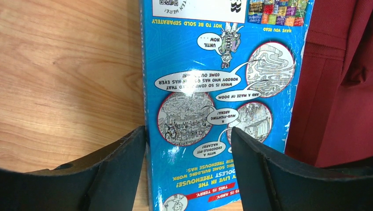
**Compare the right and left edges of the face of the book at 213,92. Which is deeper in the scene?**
right

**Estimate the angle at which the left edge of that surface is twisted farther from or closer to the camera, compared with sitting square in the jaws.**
closer by 20°

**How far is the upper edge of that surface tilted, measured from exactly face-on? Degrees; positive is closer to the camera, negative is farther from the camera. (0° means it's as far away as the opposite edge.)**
14

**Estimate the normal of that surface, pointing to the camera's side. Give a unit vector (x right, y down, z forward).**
x=0.32, y=0.28, z=-0.90

